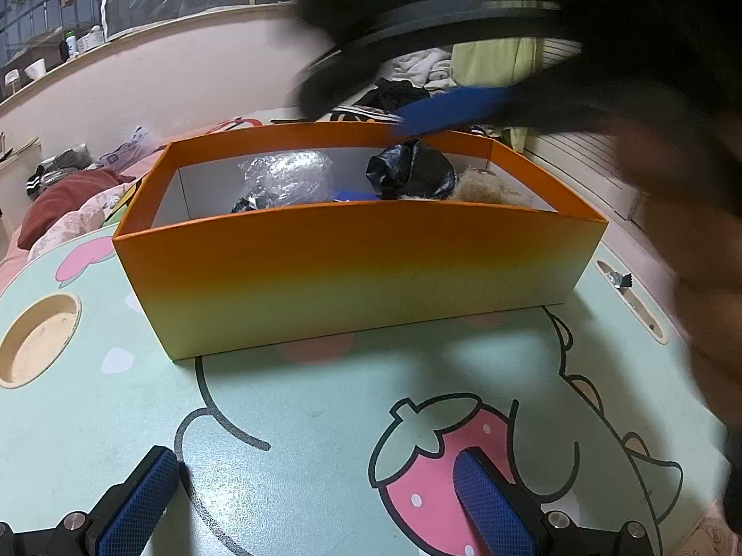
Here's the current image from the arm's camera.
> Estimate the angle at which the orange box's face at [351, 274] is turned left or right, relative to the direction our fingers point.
15° right
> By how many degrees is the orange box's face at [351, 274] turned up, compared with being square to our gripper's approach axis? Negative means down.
-42
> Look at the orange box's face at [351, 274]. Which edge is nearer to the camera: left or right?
left
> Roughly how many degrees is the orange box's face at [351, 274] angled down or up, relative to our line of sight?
44° down
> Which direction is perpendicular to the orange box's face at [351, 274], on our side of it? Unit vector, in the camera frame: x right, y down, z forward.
(0.30, 0.68, -0.67)
